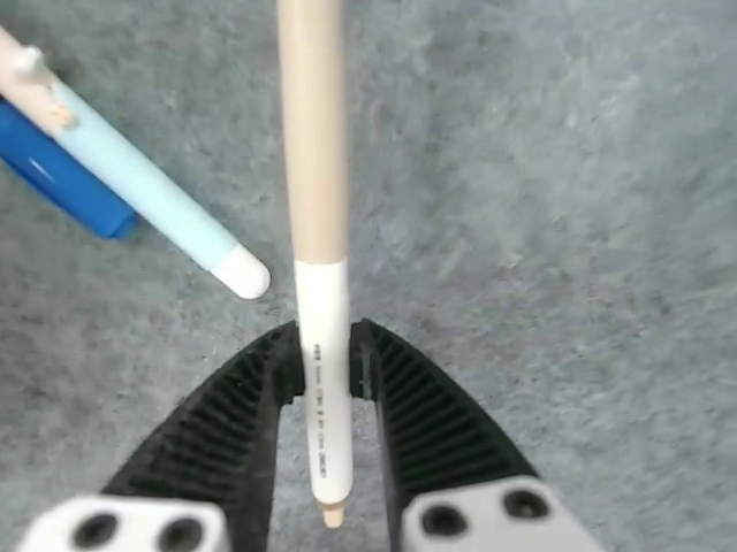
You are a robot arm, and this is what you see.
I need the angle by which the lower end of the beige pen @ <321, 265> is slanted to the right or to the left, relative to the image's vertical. 3 degrees to the right
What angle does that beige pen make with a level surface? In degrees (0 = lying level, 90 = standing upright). 6 degrees
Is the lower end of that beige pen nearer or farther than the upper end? farther
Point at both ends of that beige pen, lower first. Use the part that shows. <336, 527> and <305, 0>
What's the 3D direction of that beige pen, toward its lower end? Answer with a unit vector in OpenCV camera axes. [0.01, 0.89, 0.46]
